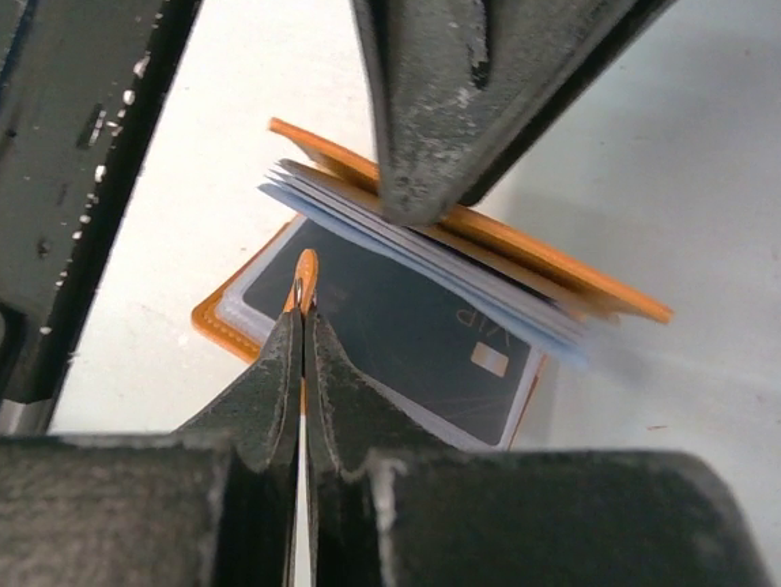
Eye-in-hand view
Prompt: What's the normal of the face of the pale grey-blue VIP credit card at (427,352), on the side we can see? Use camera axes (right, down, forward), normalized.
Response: [0.09, -0.35, -0.93]

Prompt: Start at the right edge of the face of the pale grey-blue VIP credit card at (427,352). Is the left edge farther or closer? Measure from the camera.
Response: Closer

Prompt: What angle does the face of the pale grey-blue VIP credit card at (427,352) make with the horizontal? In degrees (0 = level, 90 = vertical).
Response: 19 degrees

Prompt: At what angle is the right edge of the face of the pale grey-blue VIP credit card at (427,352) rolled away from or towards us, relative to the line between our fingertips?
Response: 2 degrees towards us

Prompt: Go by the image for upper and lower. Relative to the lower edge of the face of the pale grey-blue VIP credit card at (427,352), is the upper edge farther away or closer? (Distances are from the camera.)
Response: Farther away

